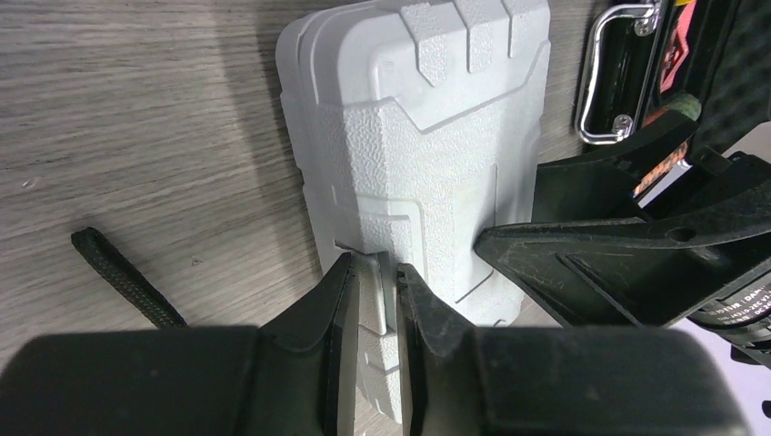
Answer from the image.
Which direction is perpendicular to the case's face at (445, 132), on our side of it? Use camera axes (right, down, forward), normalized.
x=0.67, y=0.33, z=-0.67

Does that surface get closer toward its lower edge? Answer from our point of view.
no

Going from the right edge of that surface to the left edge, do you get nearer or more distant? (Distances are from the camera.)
nearer

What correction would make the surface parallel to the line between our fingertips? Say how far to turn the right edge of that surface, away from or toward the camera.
turn it toward the camera by 42 degrees

